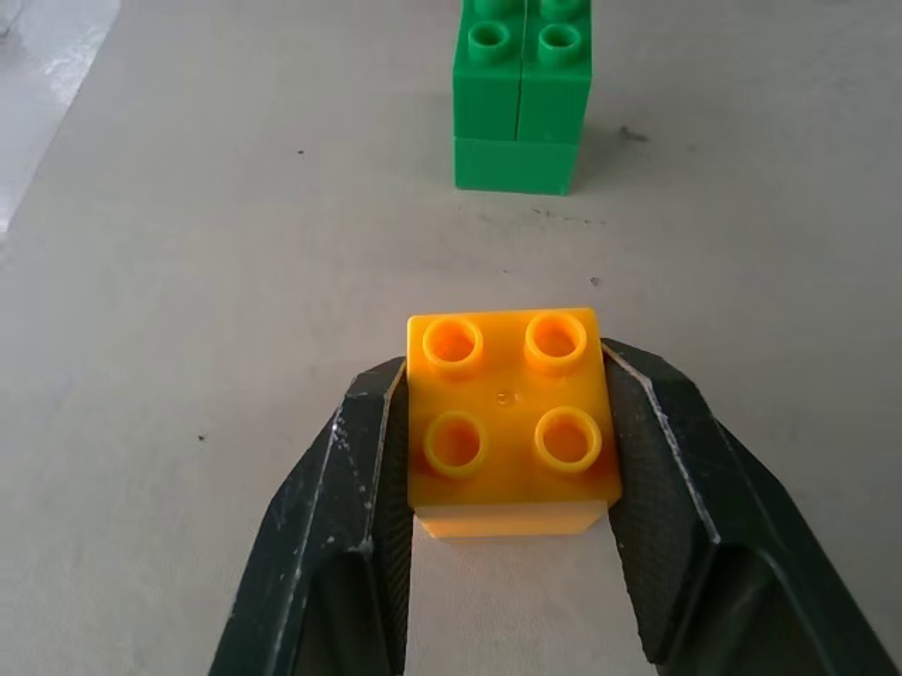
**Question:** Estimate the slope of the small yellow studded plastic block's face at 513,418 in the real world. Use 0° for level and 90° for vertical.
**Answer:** 5 deg

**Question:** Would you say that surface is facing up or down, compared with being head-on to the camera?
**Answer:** Up

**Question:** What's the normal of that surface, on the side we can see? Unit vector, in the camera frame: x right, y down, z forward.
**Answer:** [-0.13, -0.40, -0.91]

